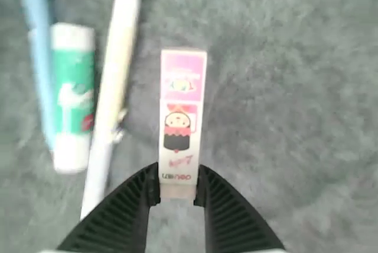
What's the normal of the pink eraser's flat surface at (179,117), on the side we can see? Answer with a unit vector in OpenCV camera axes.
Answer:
[-0.03, 0.29, -0.96]
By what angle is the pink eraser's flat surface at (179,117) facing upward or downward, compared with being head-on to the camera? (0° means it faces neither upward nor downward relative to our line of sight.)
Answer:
15° downward
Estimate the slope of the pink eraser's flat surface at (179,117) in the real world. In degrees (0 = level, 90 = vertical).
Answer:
4°
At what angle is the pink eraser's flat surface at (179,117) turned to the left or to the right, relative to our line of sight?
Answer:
4° to the left
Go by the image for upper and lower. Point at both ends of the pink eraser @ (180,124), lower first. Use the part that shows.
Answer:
(176,198) and (183,49)
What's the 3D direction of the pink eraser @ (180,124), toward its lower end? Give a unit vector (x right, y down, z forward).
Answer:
[-0.05, 0.96, 0.29]
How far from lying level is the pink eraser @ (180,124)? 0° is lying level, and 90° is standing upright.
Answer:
3°
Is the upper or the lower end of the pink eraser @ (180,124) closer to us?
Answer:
the upper end
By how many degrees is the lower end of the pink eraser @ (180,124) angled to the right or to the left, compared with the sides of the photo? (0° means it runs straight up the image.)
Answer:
3° to the left
